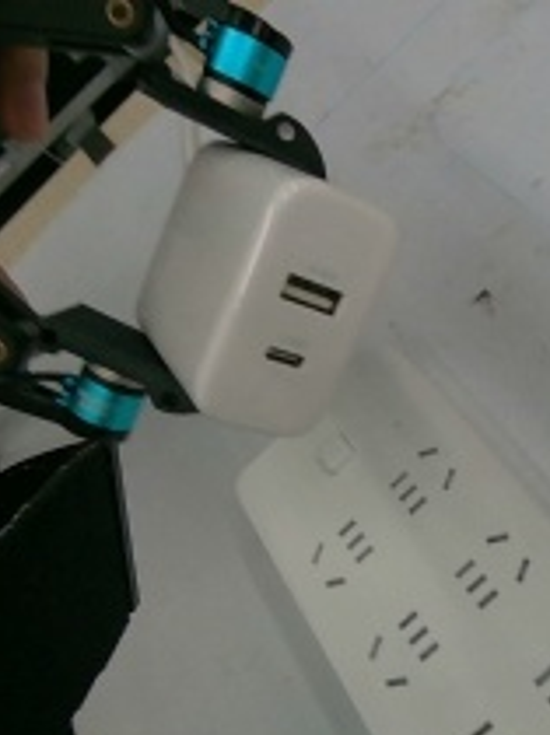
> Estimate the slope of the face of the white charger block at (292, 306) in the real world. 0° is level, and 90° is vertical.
70 degrees.
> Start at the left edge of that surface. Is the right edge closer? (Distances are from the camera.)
No.
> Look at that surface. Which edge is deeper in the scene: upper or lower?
Lower.
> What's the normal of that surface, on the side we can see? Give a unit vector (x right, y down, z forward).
[0.24, 0.34, -0.91]
